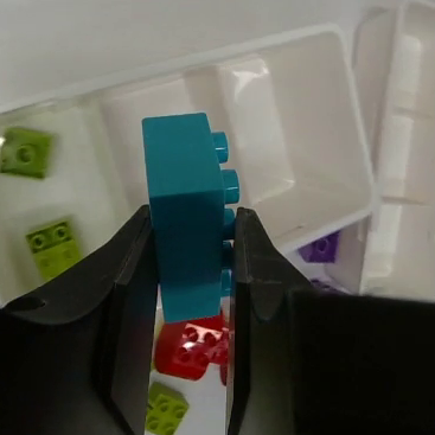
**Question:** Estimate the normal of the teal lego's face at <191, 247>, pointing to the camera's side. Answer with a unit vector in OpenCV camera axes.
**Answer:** (0.17, 0.68, -0.72)

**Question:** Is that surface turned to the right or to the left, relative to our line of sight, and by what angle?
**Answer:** Right by 11°

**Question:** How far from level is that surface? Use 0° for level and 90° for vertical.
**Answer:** 34°

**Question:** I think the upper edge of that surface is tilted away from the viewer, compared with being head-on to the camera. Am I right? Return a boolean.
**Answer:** False

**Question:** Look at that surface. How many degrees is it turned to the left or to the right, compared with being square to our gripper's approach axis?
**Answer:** Right by 10°

